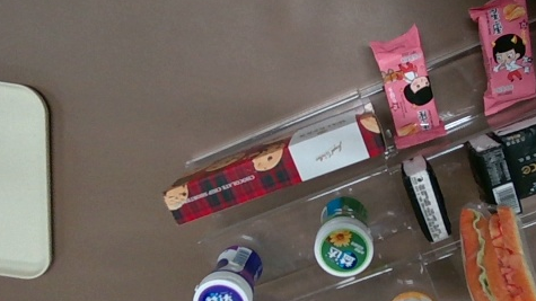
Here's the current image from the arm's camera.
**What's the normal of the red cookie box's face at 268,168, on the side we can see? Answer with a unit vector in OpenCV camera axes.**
(-0.18, 0.22, -0.96)

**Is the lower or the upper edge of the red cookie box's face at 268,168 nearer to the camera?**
The upper edge.

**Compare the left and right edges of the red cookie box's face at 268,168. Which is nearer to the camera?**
The right edge.

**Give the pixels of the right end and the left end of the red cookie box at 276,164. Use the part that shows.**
378,124 and 167,207

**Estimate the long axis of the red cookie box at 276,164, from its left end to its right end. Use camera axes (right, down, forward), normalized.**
(0.90, -0.37, -0.23)

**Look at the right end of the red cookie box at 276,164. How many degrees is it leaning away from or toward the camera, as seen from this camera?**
14° toward the camera.

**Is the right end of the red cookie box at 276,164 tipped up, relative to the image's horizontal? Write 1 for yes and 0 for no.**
1

